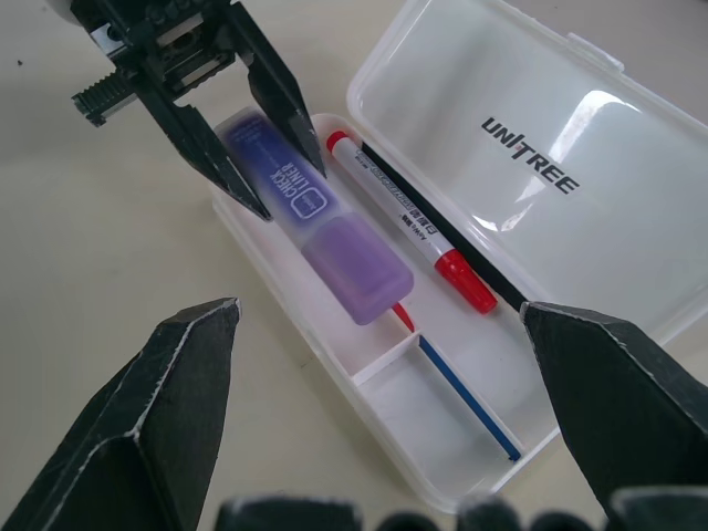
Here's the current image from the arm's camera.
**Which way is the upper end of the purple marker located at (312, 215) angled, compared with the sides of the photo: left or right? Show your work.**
Ends: upper (230, 116); lower (389, 308)
Result: left

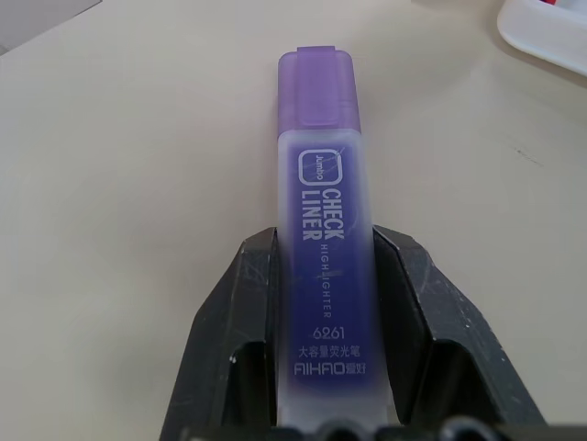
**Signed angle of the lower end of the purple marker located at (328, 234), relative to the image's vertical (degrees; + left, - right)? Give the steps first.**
Ends: lower (341, 430); upper (314, 46)
Result: -4

